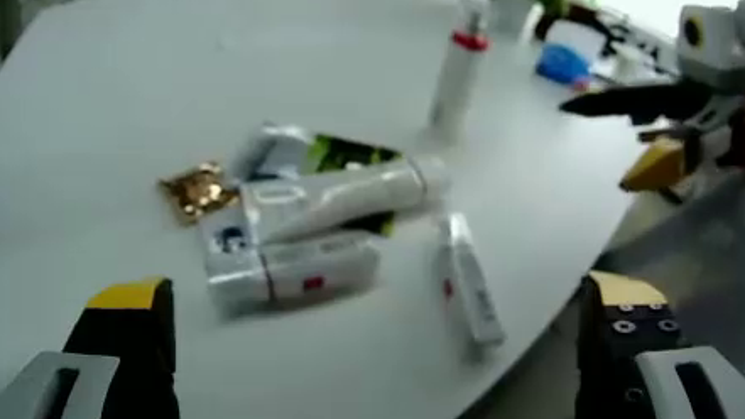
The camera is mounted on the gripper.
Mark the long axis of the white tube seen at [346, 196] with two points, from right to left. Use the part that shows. [446, 171] and [246, 218]
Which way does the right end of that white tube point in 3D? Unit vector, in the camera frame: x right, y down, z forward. (0.92, -0.24, 0.32)
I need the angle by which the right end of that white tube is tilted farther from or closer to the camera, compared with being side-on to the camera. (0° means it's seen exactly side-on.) 16° farther
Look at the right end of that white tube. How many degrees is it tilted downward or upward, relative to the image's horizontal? 13° up
